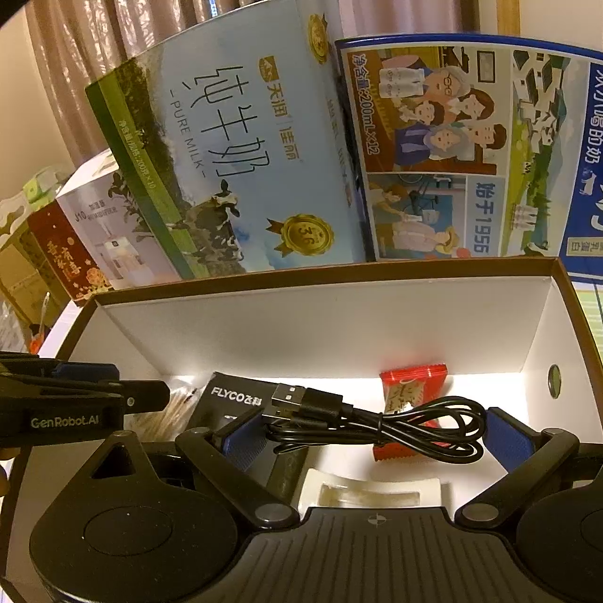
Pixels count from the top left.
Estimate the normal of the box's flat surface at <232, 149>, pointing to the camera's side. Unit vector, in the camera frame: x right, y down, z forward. [-0.20, 0.73, -0.65]
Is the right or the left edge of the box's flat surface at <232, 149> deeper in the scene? the left edge
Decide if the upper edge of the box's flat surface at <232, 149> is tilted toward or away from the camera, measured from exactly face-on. toward the camera
